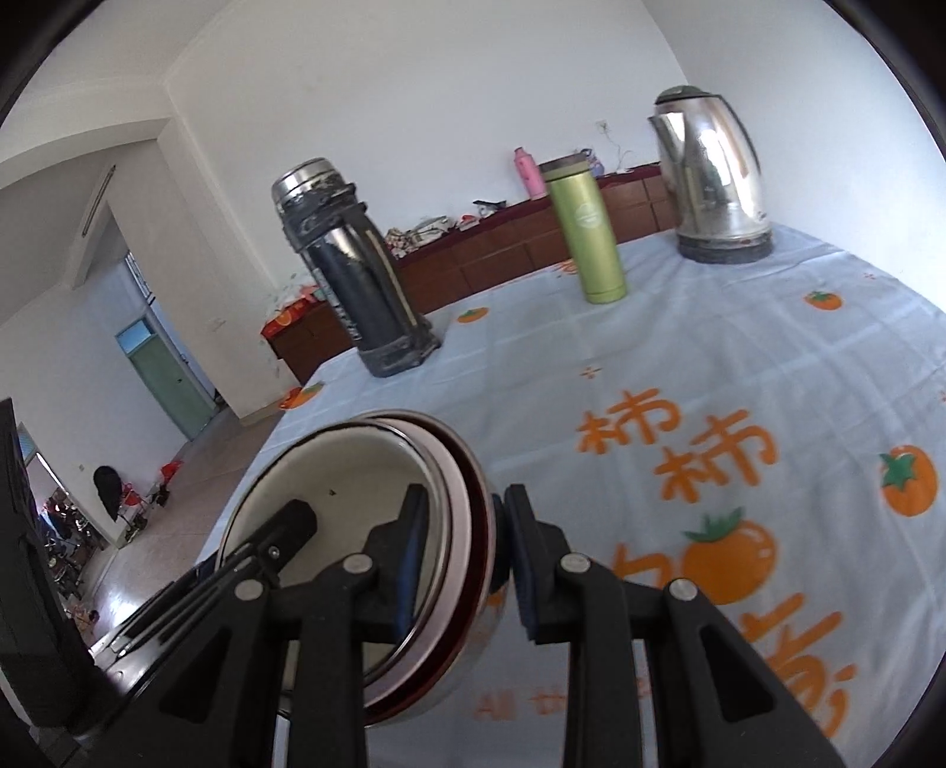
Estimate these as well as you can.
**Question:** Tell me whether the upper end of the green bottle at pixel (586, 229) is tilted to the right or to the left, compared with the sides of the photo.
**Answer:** To the left.

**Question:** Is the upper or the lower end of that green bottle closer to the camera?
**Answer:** The upper end.

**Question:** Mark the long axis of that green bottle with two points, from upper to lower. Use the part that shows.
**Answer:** (559, 158) and (609, 302)

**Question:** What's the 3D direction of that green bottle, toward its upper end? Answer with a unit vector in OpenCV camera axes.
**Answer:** [-0.39, -0.80, -0.46]

